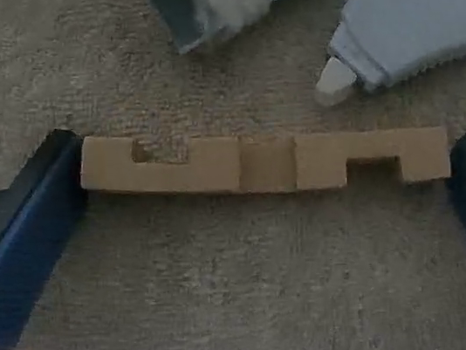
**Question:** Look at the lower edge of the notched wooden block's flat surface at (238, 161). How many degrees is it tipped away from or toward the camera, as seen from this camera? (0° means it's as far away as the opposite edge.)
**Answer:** 13° toward the camera

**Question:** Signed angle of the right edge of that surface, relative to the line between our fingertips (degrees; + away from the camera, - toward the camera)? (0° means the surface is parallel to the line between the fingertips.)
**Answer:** 1

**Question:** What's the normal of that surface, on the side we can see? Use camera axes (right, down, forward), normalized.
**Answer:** x=-0.04, y=-0.20, z=-0.98

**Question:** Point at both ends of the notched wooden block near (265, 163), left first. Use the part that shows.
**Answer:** (80, 173) and (449, 140)

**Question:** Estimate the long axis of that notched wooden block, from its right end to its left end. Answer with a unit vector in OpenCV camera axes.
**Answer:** x=-1.00, y=0.08, z=0.05

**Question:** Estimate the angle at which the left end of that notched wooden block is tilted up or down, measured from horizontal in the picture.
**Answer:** 5° down

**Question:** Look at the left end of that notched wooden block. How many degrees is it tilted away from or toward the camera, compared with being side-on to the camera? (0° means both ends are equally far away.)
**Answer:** 0°

